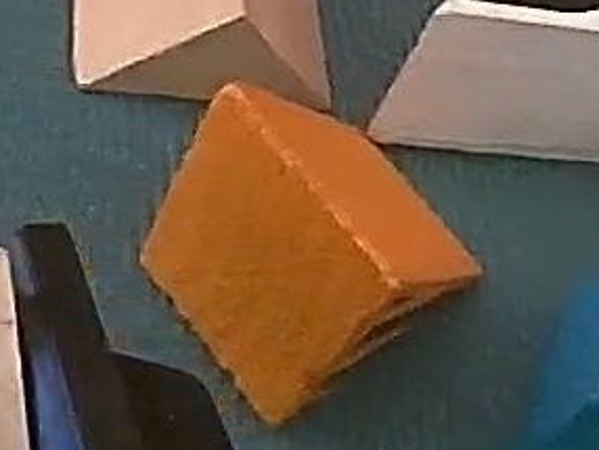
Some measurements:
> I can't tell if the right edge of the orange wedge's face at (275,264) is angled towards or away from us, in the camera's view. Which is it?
Towards
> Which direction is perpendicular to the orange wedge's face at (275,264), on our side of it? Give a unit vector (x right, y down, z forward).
x=-0.68, y=0.44, z=-0.58
